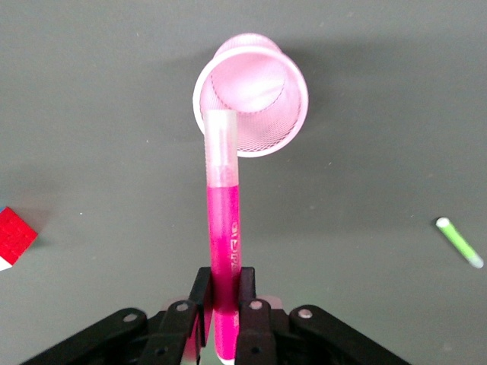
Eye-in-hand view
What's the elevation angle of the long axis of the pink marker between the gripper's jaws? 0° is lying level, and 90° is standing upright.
23 degrees

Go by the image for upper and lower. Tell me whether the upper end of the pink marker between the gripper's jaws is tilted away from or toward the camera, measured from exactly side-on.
toward the camera

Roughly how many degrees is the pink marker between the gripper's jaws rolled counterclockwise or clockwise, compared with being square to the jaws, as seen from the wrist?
0 degrees

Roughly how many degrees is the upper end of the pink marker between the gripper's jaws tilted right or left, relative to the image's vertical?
2 degrees left

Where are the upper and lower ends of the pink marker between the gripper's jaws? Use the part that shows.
220,110 and 229,364

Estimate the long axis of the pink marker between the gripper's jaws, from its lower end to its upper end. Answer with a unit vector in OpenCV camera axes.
[-0.02, -0.99, -0.16]

